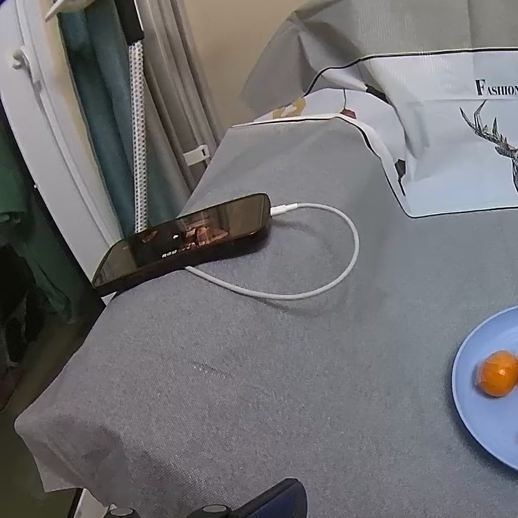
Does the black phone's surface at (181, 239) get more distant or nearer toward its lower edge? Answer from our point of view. nearer
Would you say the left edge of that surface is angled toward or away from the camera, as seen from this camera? away
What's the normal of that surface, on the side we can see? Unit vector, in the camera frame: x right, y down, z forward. x=-0.29, y=-0.80, z=-0.53
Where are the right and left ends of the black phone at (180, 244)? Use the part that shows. (274, 216) and (90, 280)
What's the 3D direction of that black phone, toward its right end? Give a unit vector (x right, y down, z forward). x=0.96, y=-0.24, z=-0.15
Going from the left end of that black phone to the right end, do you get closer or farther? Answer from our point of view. closer
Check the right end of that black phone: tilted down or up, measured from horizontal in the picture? up
